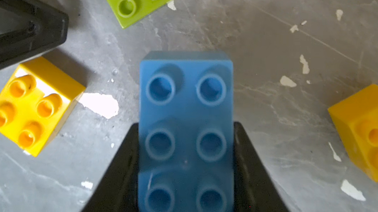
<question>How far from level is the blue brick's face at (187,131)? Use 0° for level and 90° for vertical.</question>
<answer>5 deg</answer>
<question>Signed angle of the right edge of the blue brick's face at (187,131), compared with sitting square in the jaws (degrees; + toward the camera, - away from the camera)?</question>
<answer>-1</answer>
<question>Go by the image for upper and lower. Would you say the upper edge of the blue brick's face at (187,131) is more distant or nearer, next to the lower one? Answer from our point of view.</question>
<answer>Nearer</answer>
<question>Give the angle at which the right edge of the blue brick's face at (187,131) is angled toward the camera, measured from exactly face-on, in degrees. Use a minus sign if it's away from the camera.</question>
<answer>-2</answer>
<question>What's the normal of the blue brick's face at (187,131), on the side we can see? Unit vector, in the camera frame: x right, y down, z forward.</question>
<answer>[0.04, 0.27, -0.96]</answer>
